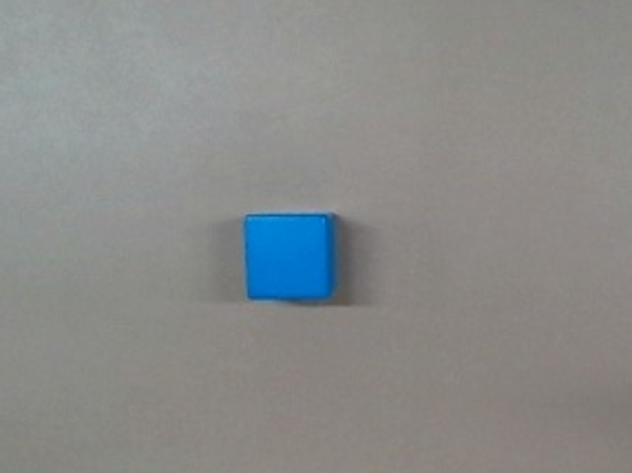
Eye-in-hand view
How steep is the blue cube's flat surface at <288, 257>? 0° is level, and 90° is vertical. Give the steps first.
Normal (right, down, forward): [-0.09, 0.07, -0.99]
Up: [-0.12, 0.06, -0.99]
Result: 2 degrees
